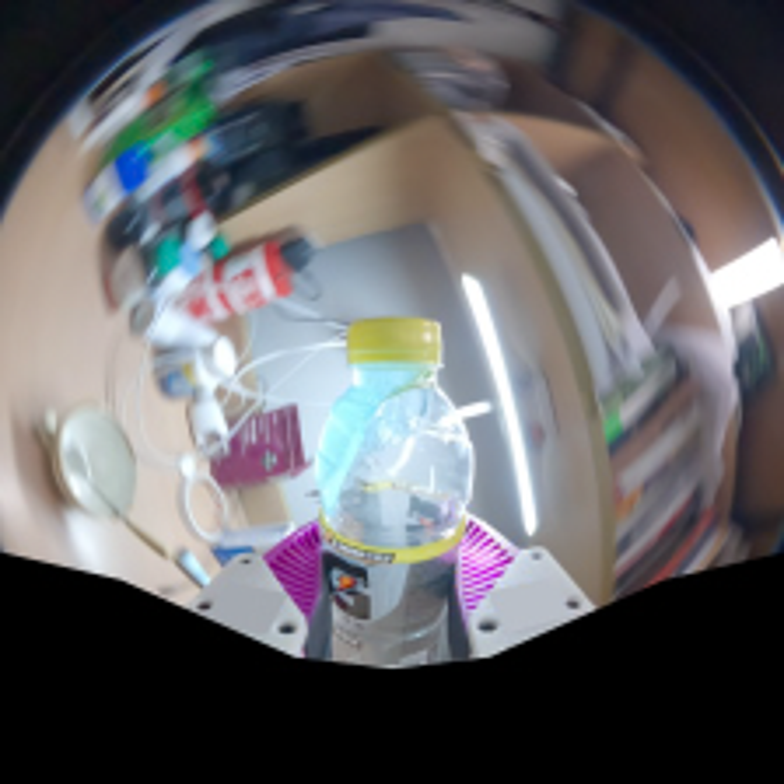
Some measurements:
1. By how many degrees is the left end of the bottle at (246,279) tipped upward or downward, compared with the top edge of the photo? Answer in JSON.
{"direction": "down", "degrees": 28}
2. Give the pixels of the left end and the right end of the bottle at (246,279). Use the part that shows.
(184,315) and (312,248)
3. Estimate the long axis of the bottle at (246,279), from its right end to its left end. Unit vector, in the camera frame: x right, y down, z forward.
x=-0.85, y=0.47, z=-0.23
